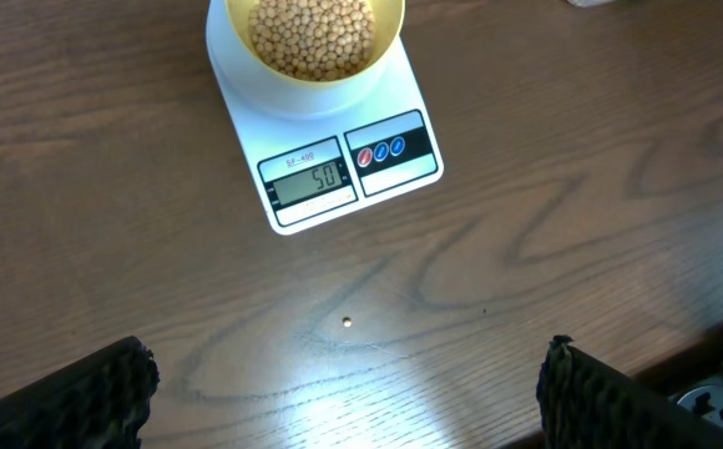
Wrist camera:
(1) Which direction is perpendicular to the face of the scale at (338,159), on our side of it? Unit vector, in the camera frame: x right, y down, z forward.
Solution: (0.18, 0.06, -0.98)
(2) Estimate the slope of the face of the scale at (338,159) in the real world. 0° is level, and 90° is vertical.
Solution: 6°
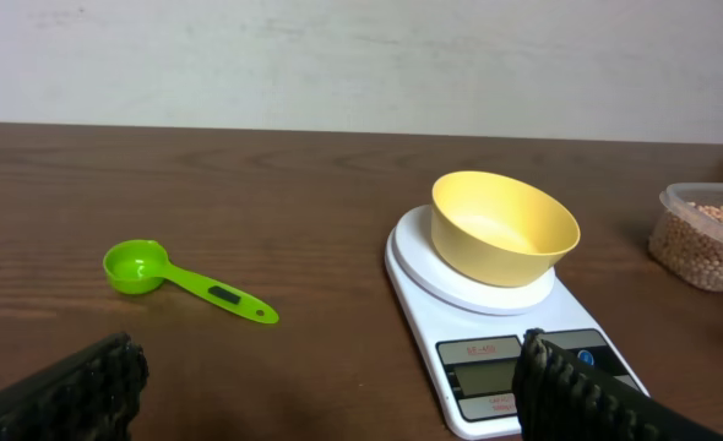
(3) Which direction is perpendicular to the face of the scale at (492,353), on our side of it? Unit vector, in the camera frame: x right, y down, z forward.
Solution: (0.20, -0.72, -0.66)
